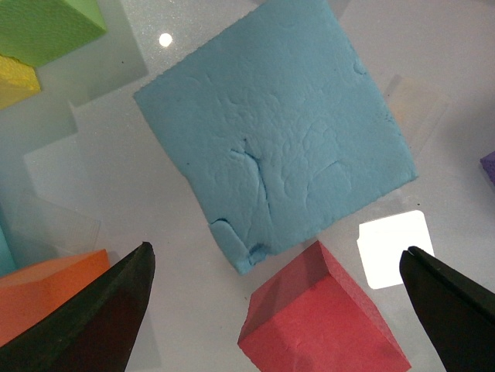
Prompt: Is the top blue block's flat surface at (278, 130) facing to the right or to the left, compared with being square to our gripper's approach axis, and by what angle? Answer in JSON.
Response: {"direction": "left", "degrees": 10}

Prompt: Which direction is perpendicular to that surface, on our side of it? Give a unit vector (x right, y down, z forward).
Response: (-0.14, 0.02, -0.99)

